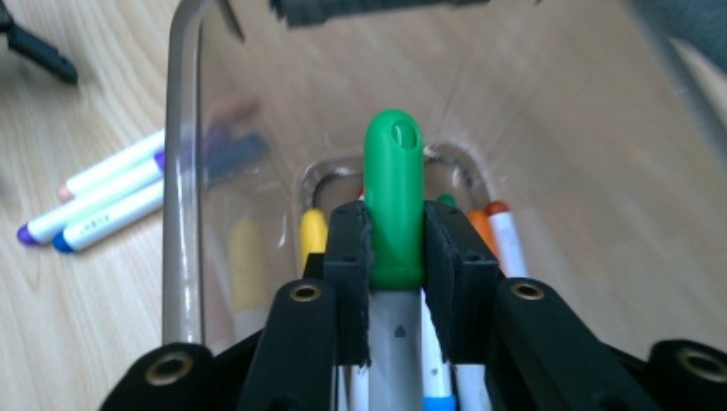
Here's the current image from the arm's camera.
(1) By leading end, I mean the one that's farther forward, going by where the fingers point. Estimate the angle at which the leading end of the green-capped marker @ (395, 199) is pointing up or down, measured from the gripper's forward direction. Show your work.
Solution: Ends: upper (393, 110); lower (397, 288)
Axis, lower to upper (right, down, forward): [-0.01, -0.98, 0.21]
Fingers: [-0.01, -0.31, 0.95]
Result: 60° up
